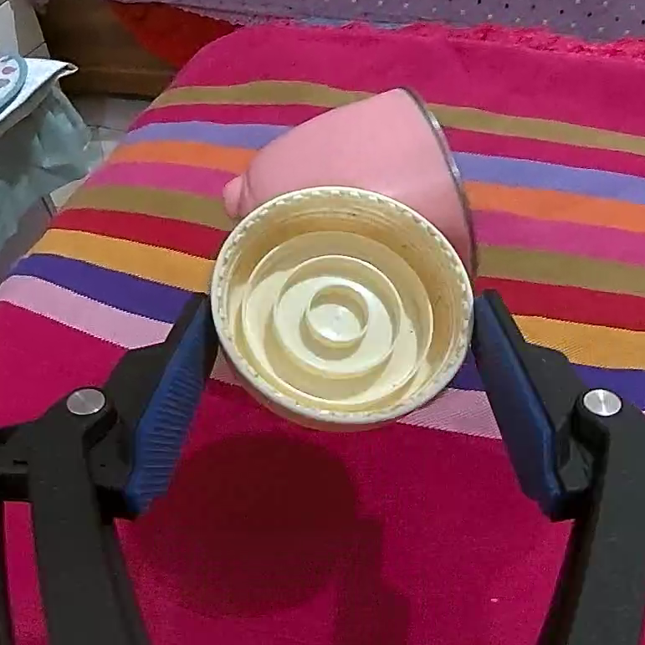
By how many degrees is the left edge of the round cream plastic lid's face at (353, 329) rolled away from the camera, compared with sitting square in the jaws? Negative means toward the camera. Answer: -6
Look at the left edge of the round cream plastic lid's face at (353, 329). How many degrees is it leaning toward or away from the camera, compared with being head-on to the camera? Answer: Toward by 8°.
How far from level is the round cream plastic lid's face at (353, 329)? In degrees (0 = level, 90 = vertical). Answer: 19°.
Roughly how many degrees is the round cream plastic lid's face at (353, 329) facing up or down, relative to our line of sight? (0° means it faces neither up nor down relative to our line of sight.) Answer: Up by 16°.
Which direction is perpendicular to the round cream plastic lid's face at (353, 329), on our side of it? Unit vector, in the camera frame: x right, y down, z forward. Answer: [0.09, -0.29, -0.95]
